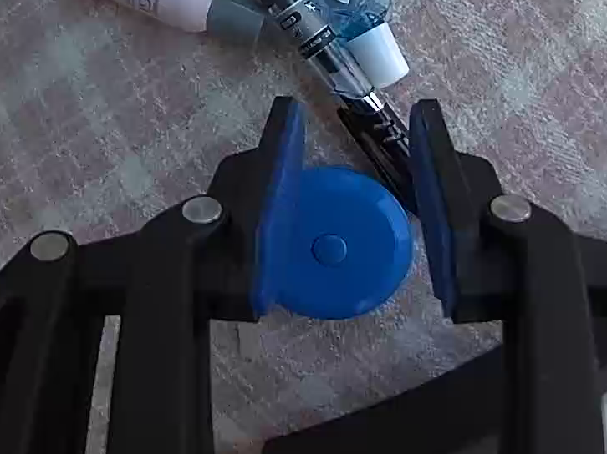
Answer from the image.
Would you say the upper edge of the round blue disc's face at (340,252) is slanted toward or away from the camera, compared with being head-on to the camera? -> toward the camera
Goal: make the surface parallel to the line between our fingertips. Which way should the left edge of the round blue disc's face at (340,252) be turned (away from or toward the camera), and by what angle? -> turn it away from the camera by 2°
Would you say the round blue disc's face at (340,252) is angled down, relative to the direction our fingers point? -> no
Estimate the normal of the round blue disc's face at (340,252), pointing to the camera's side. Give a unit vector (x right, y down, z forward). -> [-0.06, 0.25, -0.97]
